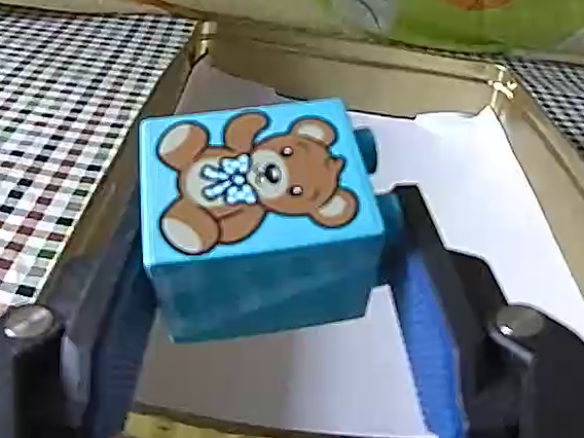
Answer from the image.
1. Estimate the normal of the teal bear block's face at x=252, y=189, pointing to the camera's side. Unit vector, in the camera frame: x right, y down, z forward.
x=0.02, y=-0.53, z=-0.85
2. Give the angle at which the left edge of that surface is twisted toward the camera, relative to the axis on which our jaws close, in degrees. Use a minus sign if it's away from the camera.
-1
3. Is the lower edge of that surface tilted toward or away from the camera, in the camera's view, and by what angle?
35 deg toward the camera
